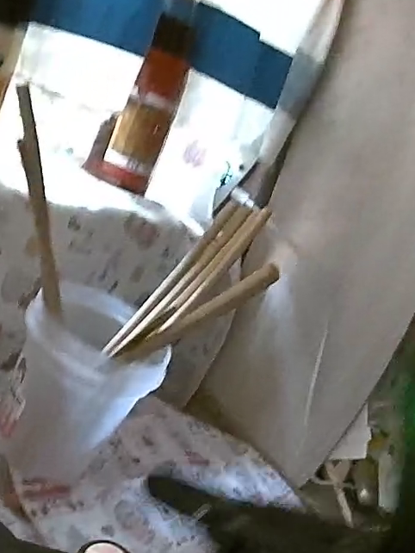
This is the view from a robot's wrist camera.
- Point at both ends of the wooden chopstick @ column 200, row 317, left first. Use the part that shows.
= column 118, row 361 and column 278, row 269
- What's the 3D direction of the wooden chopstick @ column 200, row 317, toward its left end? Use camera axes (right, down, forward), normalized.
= [-0.62, 0.38, 0.69]
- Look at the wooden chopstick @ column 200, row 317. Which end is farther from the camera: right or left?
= left
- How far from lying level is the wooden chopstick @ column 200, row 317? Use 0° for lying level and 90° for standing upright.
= 50°
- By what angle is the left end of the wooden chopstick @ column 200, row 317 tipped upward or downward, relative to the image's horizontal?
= 30° down
